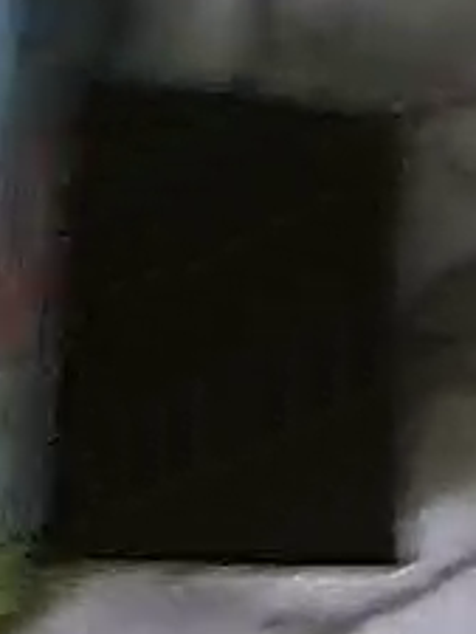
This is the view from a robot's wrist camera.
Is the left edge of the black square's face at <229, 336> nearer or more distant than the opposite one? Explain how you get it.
Normal (right, down, forward): (0.36, 0.03, -0.93)
Result: Nearer
